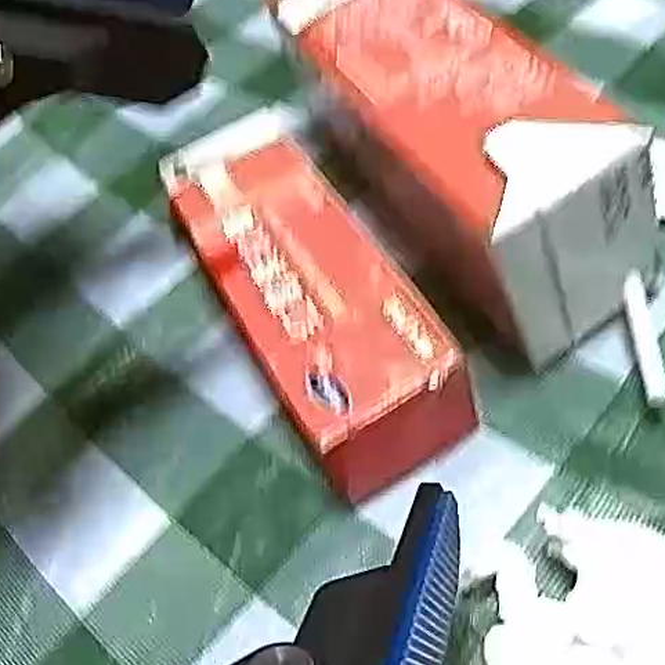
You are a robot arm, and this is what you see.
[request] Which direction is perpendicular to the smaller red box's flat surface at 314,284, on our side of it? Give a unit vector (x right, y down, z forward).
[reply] [-0.27, -0.61, -0.75]
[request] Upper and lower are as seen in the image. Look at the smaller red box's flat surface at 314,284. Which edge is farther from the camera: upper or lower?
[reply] the upper edge
